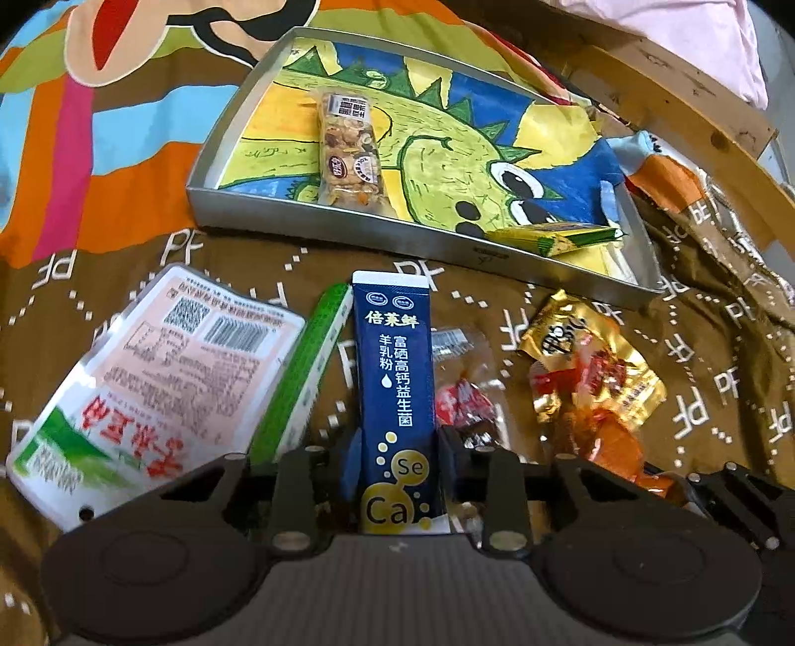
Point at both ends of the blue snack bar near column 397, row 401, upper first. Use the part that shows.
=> column 391, row 269 and column 404, row 533
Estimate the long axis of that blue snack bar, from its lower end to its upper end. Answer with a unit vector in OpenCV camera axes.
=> (-0.04, -0.84, 0.54)
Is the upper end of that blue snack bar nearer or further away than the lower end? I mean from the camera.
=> Further away
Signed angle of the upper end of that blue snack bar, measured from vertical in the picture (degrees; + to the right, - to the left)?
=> -3
